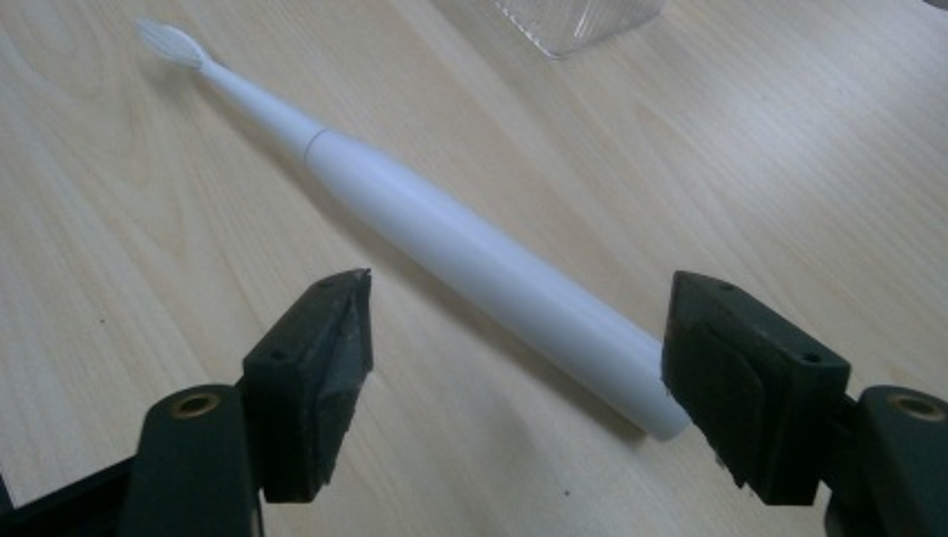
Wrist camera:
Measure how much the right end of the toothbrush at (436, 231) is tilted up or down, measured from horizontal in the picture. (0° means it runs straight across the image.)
down by 35°

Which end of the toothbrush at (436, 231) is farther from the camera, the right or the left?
left

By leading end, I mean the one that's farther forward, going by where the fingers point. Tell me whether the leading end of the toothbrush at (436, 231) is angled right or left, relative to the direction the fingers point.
left

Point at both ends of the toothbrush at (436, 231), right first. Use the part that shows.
(693, 415) and (139, 20)

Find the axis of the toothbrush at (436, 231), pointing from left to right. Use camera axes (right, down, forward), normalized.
(0.80, 0.57, -0.17)

